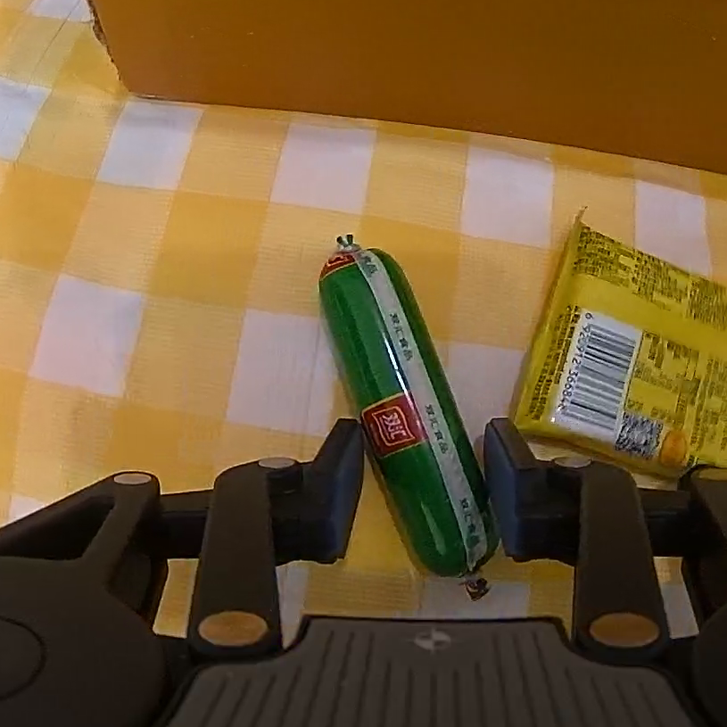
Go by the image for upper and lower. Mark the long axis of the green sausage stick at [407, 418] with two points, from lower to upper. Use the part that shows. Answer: [474, 599] and [344, 234]
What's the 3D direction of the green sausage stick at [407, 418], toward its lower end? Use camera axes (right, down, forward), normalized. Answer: (0.31, 0.93, -0.18)
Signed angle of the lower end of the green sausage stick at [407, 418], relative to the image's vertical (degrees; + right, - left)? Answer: 20
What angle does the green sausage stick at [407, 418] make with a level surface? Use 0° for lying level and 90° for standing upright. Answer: 1 degree
